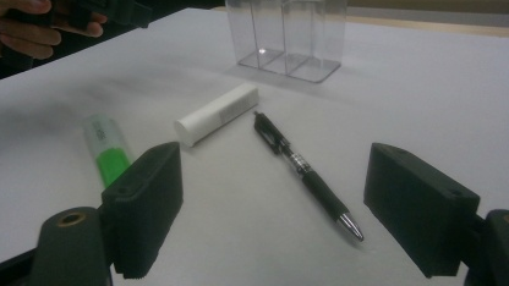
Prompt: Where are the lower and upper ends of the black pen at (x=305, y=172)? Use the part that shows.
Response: (x=363, y=239) and (x=253, y=114)

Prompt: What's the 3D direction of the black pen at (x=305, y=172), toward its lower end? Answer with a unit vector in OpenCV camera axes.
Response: [0.41, 0.54, -0.73]

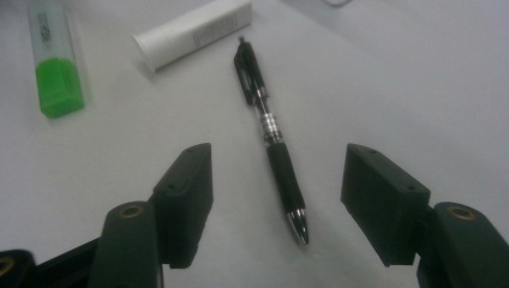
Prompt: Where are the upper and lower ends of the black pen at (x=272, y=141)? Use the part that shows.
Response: (x=237, y=39) and (x=308, y=243)

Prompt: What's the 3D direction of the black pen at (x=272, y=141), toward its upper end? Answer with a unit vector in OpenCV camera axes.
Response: [-0.26, -0.84, 0.48]

